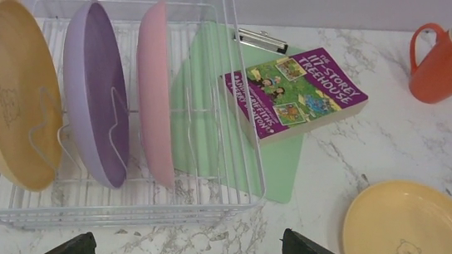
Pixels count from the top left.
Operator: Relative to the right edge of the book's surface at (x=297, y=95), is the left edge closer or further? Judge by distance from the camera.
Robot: closer
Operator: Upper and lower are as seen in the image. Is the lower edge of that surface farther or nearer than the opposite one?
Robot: nearer
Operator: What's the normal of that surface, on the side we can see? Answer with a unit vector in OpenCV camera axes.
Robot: x=0.15, y=-0.62, z=-0.77
